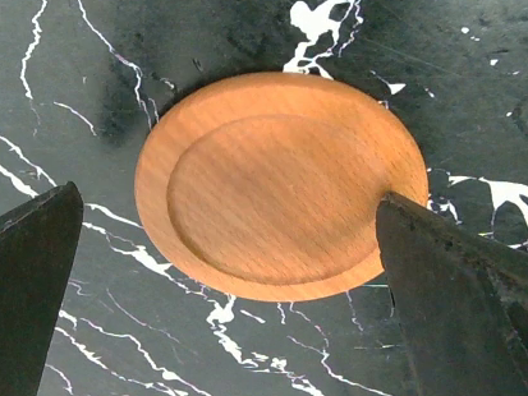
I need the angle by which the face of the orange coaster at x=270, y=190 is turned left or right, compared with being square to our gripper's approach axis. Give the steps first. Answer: Normal (right, down, forward): (-0.03, 0.62, -0.79)
Fingers: (-0.03, -0.84, 0.55)
Result: Left by 4 degrees
